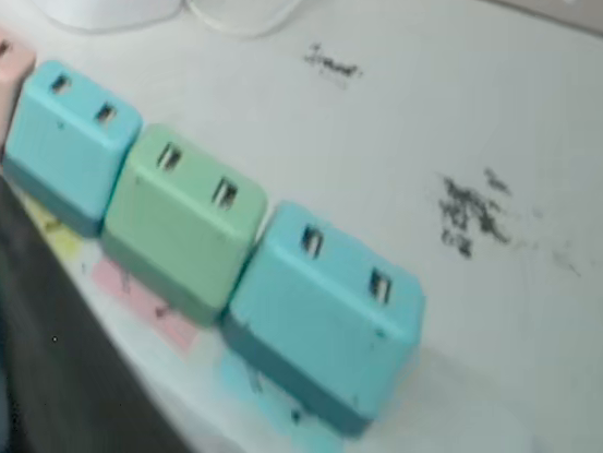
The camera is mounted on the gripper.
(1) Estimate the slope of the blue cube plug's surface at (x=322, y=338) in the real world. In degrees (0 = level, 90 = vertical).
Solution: 89 degrees
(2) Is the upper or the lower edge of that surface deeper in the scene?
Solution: the lower edge
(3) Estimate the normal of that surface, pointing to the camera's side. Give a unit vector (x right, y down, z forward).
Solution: (-0.27, 0.54, -0.79)
